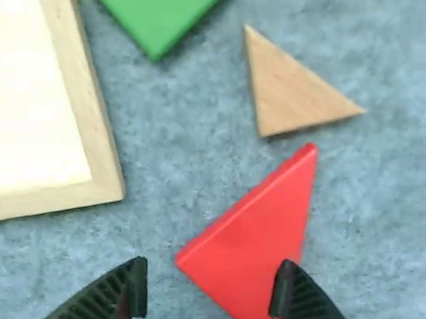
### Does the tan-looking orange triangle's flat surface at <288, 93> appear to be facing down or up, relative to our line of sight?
down

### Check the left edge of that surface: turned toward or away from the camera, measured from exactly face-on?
toward the camera

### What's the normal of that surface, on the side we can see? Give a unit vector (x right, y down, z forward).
(0.07, 0.30, -0.95)

